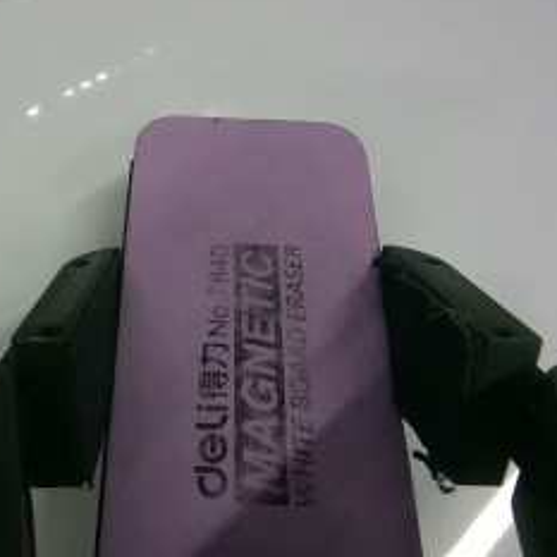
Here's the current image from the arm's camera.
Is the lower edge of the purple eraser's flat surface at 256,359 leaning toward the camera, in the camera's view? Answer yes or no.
Yes
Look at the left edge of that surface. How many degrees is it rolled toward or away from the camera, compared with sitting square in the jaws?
3 degrees toward
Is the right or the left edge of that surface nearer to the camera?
Left
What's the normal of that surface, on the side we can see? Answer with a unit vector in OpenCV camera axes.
[0.19, -0.42, -0.89]
